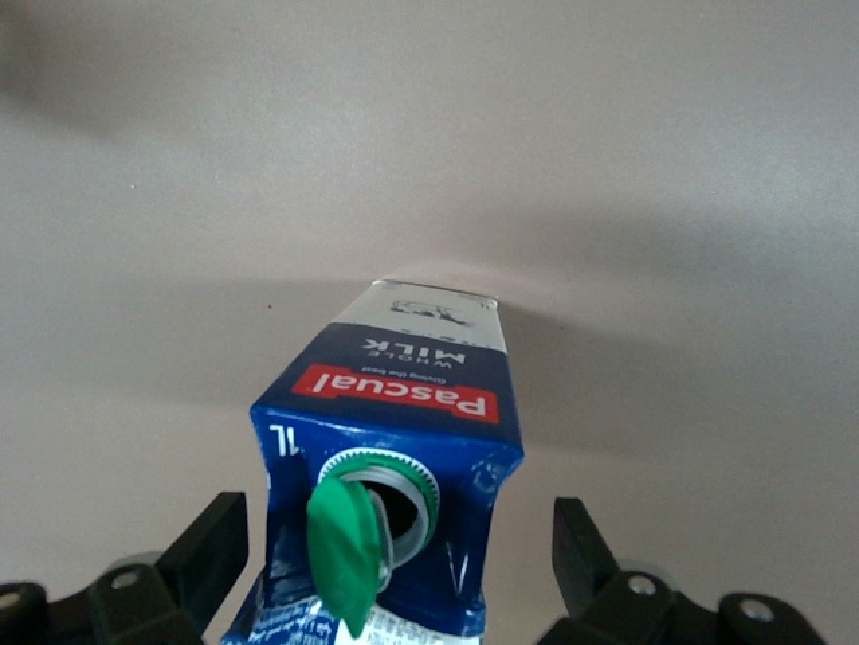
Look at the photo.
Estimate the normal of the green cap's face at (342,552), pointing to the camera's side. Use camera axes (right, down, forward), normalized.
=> [-0.52, 0.05, -0.85]
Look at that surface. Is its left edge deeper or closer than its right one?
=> deeper
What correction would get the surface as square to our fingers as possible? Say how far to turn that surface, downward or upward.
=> turn it 1° down
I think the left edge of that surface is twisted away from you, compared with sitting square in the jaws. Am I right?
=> yes
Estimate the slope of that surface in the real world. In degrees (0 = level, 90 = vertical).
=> 29°
